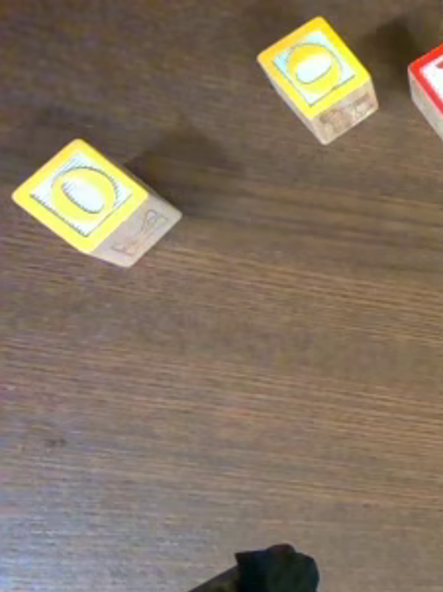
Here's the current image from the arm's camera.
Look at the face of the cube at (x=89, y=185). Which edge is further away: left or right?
the left edge
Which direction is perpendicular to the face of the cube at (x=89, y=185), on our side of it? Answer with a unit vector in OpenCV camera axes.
x=-0.24, y=-0.15, z=-0.96
